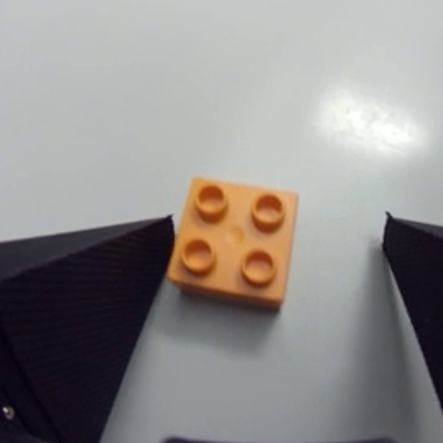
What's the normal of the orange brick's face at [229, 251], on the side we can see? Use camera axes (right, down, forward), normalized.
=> [-0.09, -0.30, -0.95]
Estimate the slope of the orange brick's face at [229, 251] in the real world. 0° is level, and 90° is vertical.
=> 3 degrees
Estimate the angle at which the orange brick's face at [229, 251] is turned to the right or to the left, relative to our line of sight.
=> to the left by 4 degrees
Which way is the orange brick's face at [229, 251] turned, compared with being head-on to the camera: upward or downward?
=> upward
